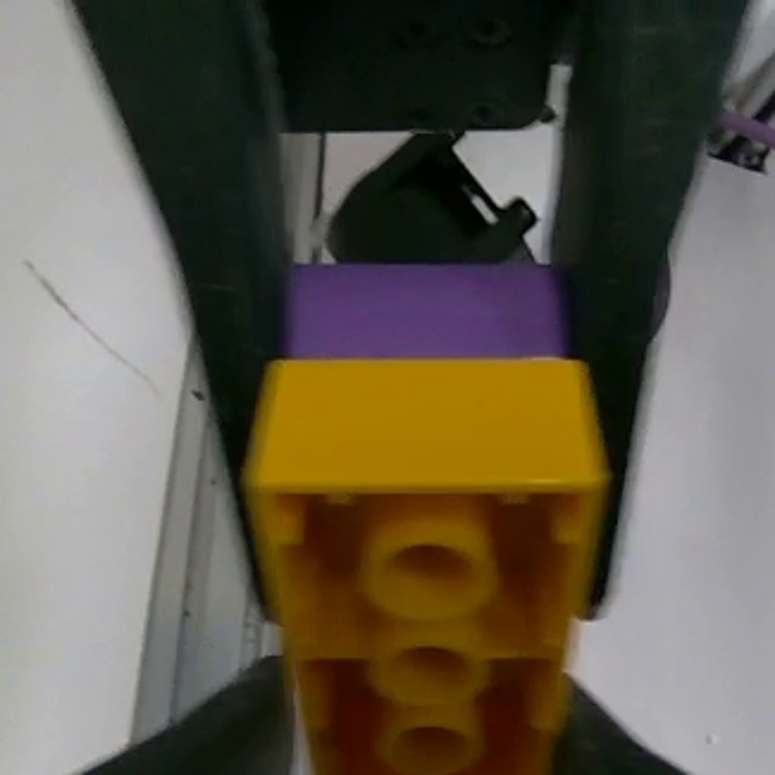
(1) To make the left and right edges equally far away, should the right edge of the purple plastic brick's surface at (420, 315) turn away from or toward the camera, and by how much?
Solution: turn it away from the camera by 3°
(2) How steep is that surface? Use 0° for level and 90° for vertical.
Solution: 21°
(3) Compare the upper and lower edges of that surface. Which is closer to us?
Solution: lower
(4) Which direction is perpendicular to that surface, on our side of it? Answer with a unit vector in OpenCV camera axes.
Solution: [-0.06, -0.69, -0.72]
